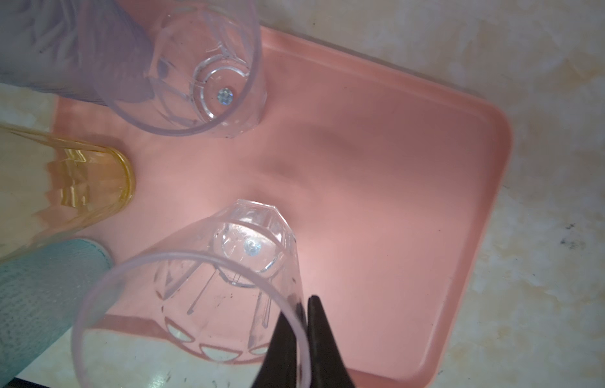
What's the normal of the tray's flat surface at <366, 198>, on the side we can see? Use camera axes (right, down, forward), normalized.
(0.02, 0.14, -0.99)
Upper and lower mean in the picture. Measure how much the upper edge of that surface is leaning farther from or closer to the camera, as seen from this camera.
9 degrees closer
